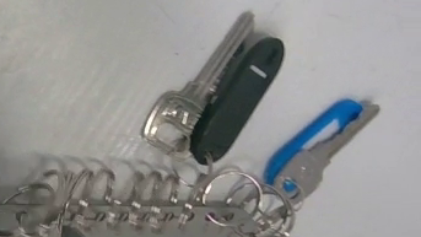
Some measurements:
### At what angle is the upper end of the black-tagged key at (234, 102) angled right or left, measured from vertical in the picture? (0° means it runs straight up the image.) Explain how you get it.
Ends: upper (275, 37); lower (197, 161)
Result: right by 32 degrees

